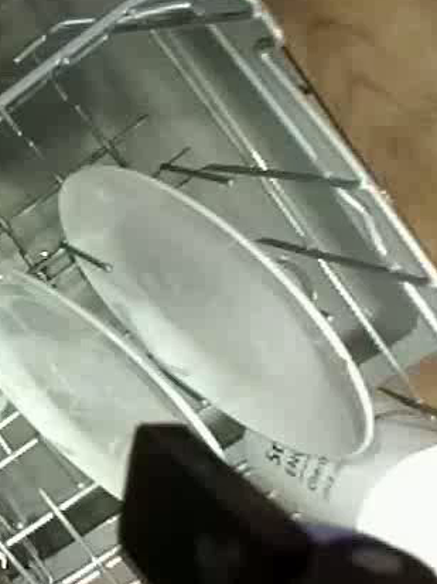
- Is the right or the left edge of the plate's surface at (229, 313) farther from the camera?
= The left edge
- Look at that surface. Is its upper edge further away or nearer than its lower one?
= Nearer
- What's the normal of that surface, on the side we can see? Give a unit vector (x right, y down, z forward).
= [-0.67, 0.62, -0.40]
